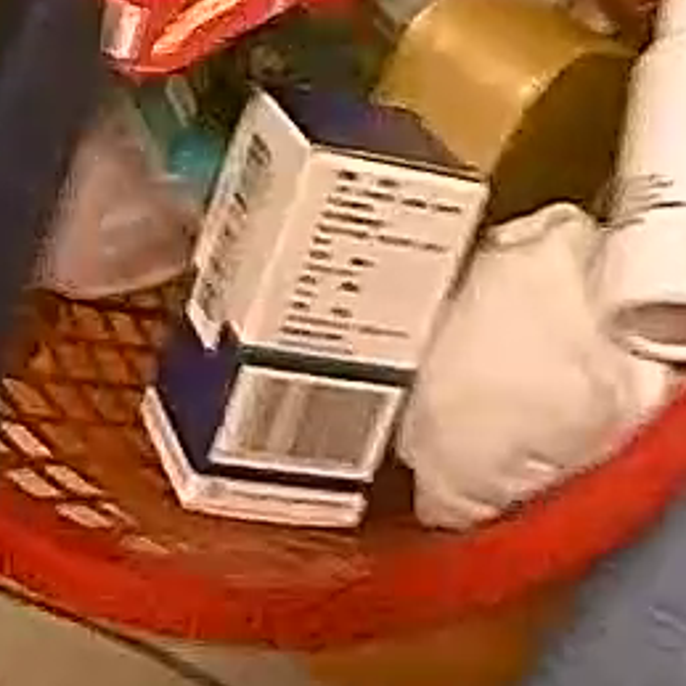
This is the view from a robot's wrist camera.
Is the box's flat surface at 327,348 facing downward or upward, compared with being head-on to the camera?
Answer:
down
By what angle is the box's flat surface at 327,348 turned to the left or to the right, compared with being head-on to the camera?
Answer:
15 degrees right
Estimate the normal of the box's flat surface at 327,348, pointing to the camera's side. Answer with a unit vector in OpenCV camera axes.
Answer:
(0.24, 0.44, -0.86)
